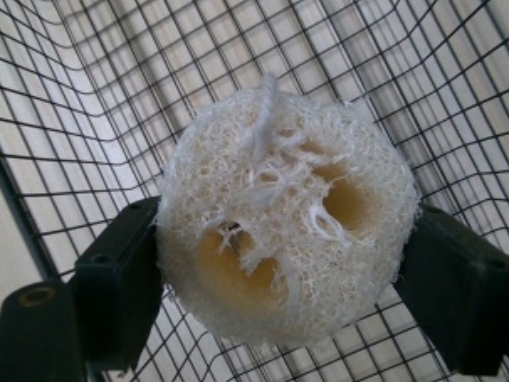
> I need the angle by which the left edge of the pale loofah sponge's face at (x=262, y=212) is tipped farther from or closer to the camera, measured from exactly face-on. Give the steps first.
Normal (right, down, forward): (0.02, 0.26, -0.97)
Result: 2° closer to the camera.
